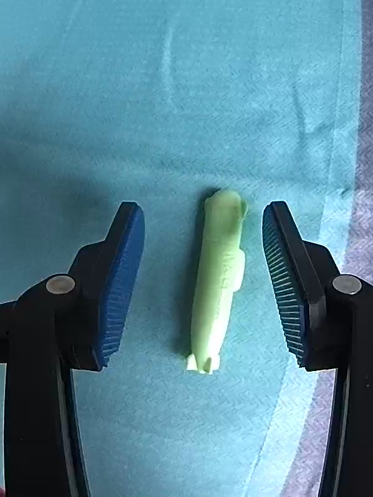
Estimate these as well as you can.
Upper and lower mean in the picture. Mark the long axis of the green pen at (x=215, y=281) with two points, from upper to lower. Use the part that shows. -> (x=226, y=188) and (x=203, y=373)
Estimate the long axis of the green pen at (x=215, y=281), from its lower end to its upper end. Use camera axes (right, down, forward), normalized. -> (0.13, -0.99, 0.05)
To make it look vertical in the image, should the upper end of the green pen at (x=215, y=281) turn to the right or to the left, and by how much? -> Turn it left by 7 deg.
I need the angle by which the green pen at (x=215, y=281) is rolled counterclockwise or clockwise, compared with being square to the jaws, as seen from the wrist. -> CW by 9 deg.
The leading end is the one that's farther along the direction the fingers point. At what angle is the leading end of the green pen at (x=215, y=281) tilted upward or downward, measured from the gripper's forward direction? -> Up by 52 deg.
